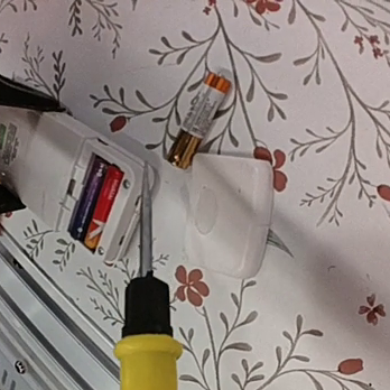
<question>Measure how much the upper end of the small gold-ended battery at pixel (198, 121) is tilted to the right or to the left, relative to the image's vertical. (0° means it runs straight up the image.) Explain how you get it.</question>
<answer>Ends: upper (220, 76); lower (176, 165)
Result: 26 degrees to the right</answer>
